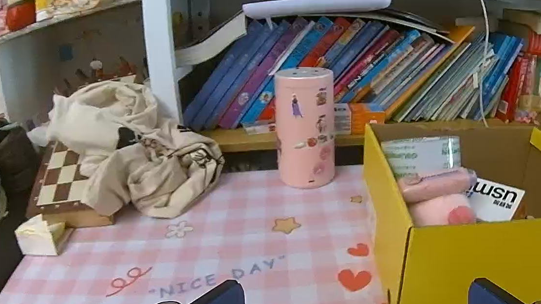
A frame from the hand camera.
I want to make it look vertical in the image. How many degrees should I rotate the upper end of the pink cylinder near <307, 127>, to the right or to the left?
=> Turn it 4° right.
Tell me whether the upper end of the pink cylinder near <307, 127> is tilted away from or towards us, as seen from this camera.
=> Towards.
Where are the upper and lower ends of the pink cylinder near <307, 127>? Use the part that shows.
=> <304, 67> and <311, 187>
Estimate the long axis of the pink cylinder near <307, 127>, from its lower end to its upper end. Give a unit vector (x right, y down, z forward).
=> (-0.11, -0.92, -0.37)
